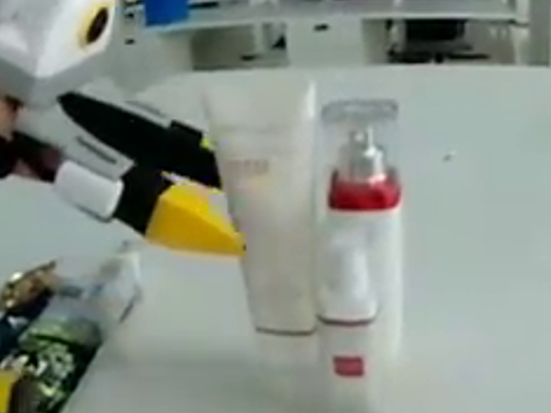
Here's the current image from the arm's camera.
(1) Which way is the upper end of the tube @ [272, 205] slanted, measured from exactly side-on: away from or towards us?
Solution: towards
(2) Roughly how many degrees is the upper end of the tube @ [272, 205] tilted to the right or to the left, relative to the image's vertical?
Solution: 7° left
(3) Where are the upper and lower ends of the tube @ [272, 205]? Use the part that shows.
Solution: [258, 73] and [289, 337]
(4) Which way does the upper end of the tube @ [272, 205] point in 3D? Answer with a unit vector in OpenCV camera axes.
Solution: [-0.10, -0.92, -0.38]
